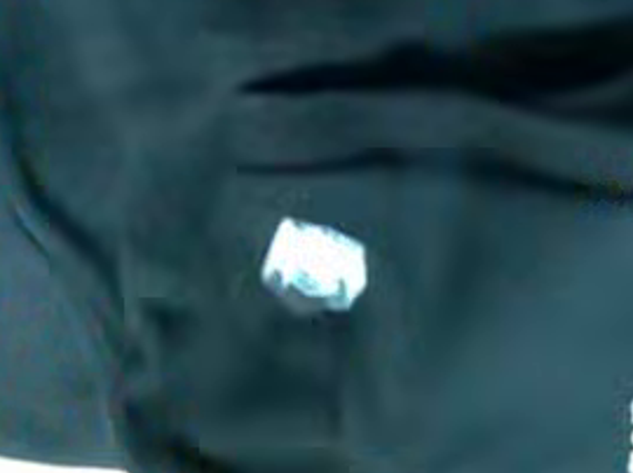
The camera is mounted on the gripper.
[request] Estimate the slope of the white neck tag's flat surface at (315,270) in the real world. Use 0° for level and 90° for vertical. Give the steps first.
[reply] Normal (right, down, forward): (-0.17, 0.44, -0.88)
Up: (-0.15, 0.44, -0.88)
Result: 1 deg
